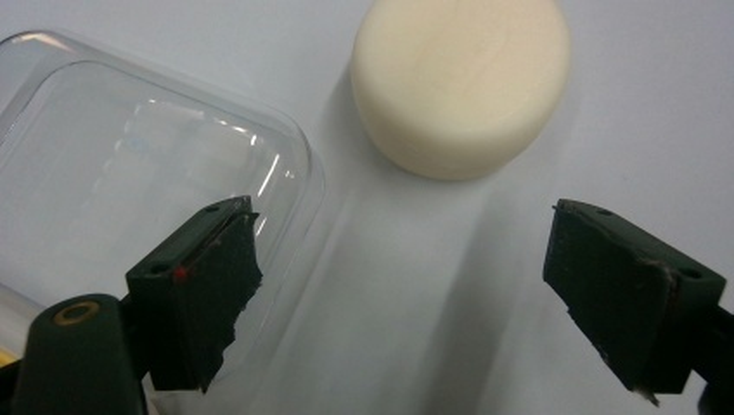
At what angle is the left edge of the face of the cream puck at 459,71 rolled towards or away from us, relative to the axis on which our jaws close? Away from us by 3 degrees.
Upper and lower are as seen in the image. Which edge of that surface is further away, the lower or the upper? The upper edge.
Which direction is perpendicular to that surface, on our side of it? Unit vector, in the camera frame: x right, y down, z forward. x=-0.06, y=-0.20, z=-0.98
